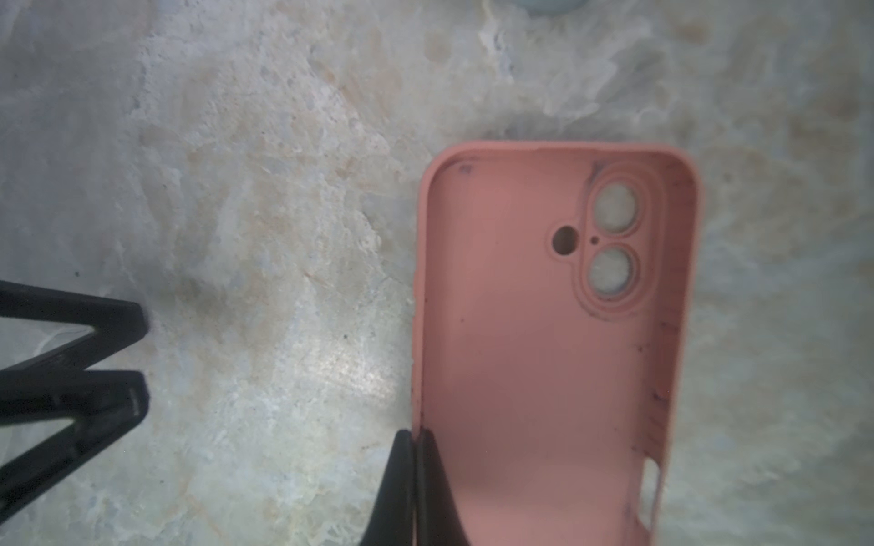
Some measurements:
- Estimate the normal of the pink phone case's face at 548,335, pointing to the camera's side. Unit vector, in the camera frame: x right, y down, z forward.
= (0.01, 0.15, -0.99)
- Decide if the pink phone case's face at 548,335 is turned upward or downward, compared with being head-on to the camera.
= Downward
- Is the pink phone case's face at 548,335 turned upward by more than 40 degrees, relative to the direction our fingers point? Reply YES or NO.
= NO
